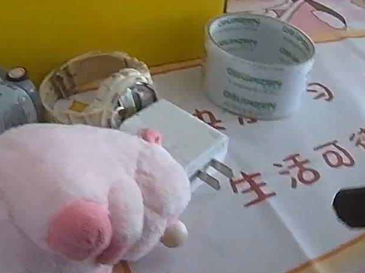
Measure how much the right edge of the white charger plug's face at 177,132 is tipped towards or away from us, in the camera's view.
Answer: 7° away
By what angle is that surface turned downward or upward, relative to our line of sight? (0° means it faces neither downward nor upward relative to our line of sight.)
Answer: 49° up
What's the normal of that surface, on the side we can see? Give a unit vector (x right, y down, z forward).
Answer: x=0.08, y=-0.75, z=-0.65
